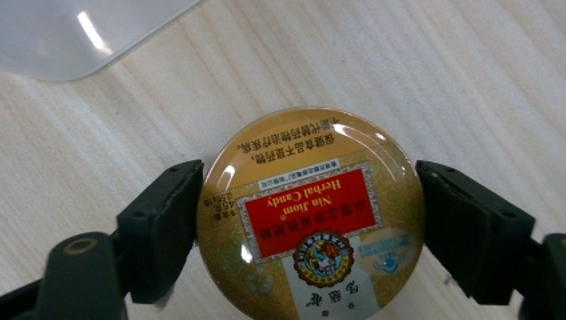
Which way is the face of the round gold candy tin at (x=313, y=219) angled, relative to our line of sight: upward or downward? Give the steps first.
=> Normal (right, down, forward): x=0.04, y=0.08, z=-1.00
Result: Down.
